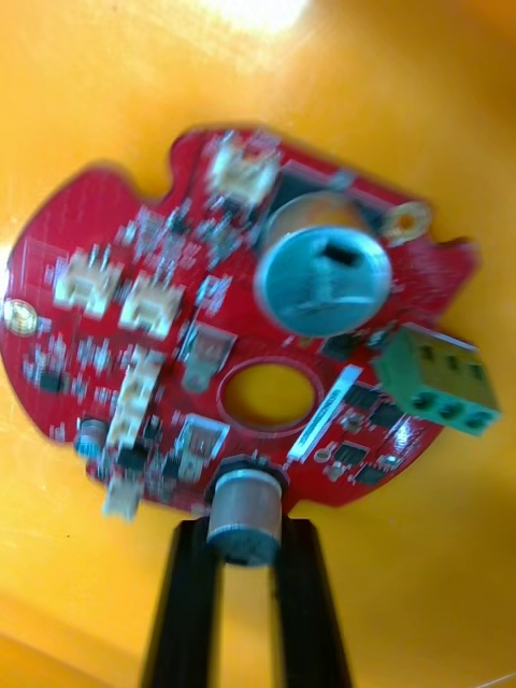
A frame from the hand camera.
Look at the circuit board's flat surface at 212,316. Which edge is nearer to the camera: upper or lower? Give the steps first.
Normal (right, down, forward): x=-0.04, y=0.50, z=-0.86
Result: The upper edge.

